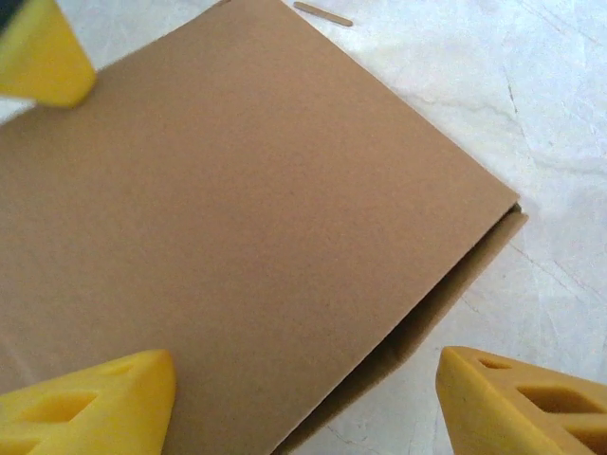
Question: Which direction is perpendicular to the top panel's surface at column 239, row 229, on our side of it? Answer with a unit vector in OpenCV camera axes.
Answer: (0.04, -0.37, -0.93)

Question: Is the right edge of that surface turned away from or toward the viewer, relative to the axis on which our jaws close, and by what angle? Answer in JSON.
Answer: {"direction": "away", "degrees": 2}

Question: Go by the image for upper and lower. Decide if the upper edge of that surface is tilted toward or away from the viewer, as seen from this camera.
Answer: away

